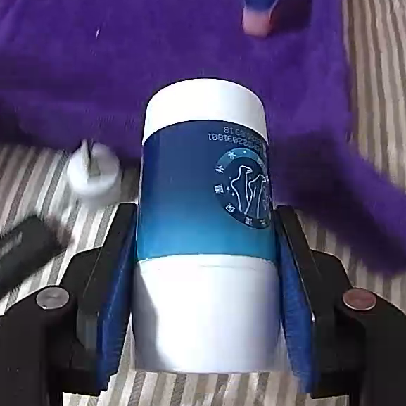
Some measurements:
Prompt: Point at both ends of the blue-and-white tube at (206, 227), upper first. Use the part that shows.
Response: (202, 79) and (210, 373)

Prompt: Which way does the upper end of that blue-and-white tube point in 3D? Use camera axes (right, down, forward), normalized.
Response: [-0.02, -0.95, 0.32]

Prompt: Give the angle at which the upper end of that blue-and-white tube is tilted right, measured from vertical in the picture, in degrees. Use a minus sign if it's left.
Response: -1

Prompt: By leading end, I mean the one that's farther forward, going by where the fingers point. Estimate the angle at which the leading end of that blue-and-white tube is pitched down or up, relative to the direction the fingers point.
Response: Up by 44 degrees.

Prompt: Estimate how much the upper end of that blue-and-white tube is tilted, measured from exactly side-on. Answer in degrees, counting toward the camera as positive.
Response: -17

